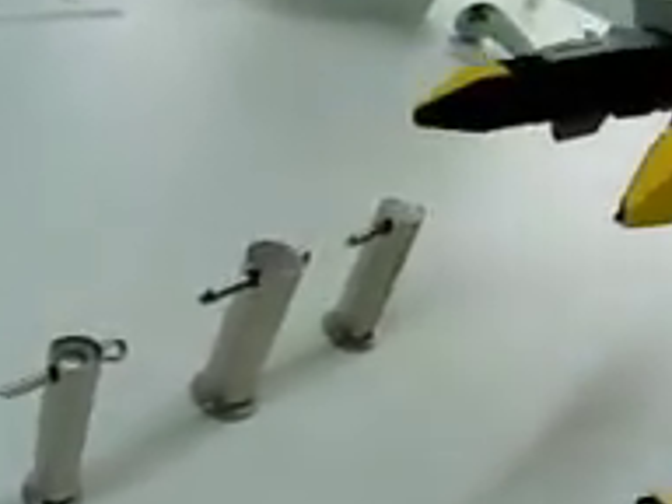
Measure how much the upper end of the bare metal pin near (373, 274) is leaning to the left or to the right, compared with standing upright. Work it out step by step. Ends: upper (405, 199); lower (341, 348)
Axis, lower to upper (right, down, forward): x=0.32, y=-0.82, z=-0.48
Up: x=0.33, y=-0.80, z=-0.50
Result: left by 1°
